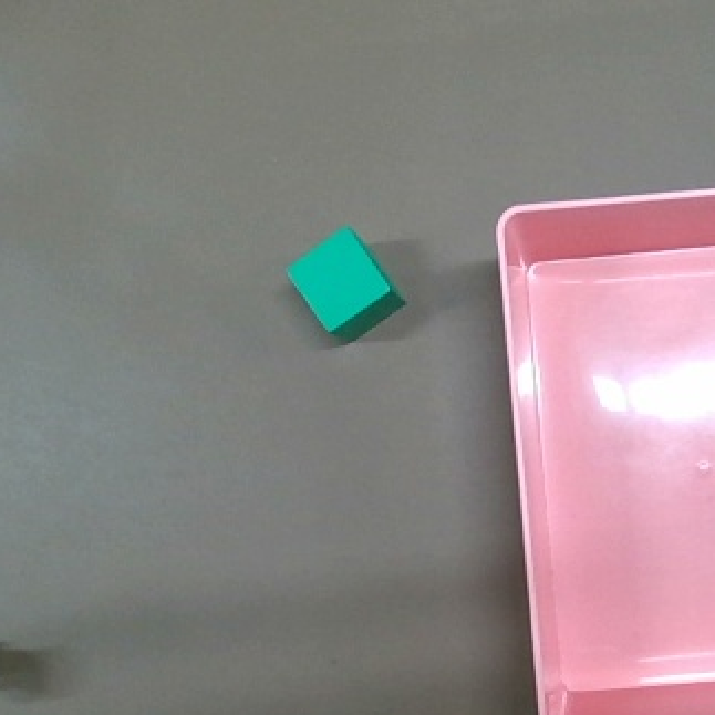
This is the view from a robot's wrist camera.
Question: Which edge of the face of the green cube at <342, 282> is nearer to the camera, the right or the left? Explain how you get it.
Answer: Normal (right, down, forward): [-0.26, -0.12, -0.96]
Result: the right edge

